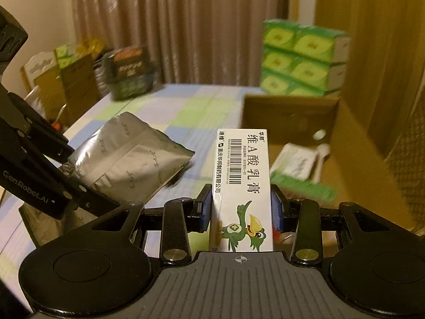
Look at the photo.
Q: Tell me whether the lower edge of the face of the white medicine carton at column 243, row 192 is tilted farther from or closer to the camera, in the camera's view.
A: Closer
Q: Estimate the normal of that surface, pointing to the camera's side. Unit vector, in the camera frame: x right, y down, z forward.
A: [-0.13, -0.53, -0.84]
